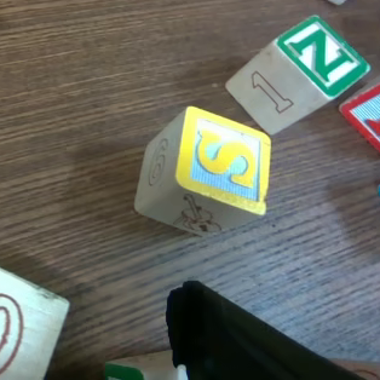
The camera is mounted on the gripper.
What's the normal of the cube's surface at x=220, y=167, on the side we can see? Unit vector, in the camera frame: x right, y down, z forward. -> [0.49, -0.35, -0.80]
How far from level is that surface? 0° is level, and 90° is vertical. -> 2 deg.
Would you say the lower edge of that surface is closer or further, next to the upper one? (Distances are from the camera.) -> Closer.
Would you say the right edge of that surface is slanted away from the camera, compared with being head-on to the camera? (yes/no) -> Yes.
